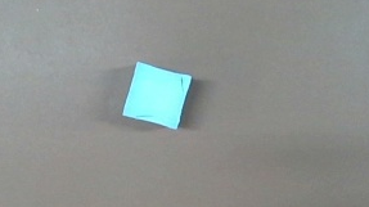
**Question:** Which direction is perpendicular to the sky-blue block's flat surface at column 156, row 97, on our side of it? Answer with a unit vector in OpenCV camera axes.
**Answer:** [0.05, 0.00, -1.00]

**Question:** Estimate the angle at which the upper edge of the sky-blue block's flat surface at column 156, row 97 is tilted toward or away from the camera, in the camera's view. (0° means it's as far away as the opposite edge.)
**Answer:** away by 1 deg

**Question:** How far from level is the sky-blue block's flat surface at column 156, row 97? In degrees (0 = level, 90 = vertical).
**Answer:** 1 deg

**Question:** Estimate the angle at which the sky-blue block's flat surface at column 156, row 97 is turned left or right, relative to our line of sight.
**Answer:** 0 deg

